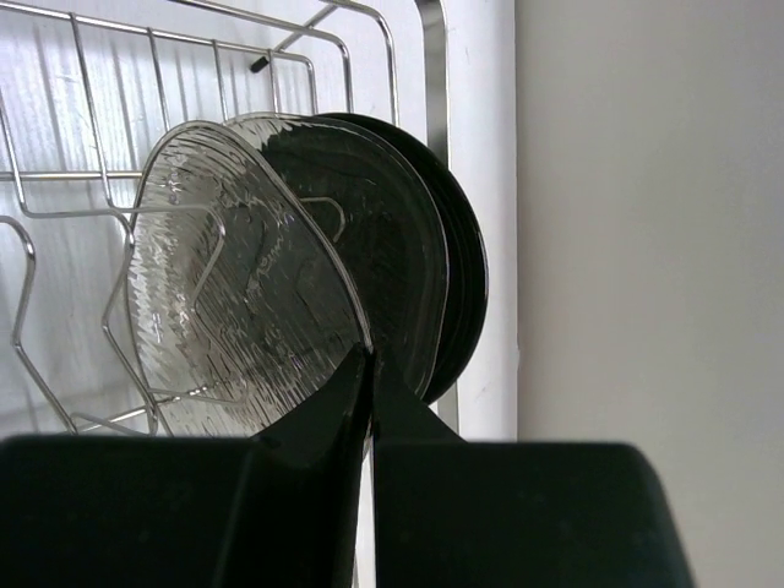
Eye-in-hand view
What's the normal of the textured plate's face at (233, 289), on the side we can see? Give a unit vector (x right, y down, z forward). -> [-0.45, 0.14, -0.88]
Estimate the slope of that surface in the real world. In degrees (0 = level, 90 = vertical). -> 73°.
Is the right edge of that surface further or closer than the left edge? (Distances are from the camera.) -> Closer.
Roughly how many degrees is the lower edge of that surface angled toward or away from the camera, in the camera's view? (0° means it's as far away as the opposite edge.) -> Away by 11°.
